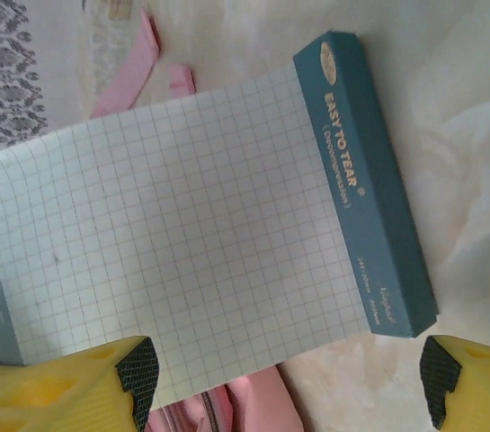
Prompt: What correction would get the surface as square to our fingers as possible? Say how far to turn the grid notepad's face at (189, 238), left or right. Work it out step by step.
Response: Normal (right, down, forward): (-0.02, -0.04, -1.00)
Fingers: (0.10, -0.43, 0.90)
Result: Turn it left by 6 deg

